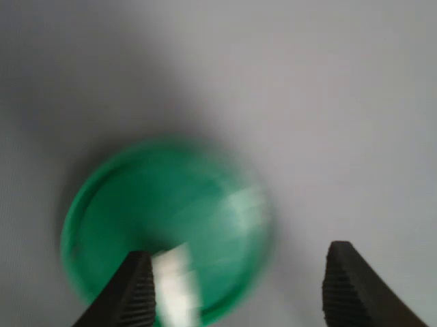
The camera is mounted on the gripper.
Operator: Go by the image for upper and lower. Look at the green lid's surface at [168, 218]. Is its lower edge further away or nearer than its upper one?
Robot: Further away.
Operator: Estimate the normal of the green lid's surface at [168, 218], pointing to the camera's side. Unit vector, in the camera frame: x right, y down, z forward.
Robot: (0.09, 0.30, -0.95)
